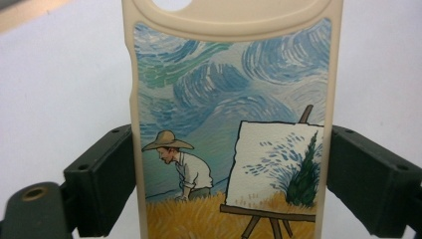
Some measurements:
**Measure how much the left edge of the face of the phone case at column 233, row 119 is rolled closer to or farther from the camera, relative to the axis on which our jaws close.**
1° farther from the camera

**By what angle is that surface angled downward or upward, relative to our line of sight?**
10° downward

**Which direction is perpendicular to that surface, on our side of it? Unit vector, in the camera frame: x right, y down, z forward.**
(-0.01, 0.18, -0.98)

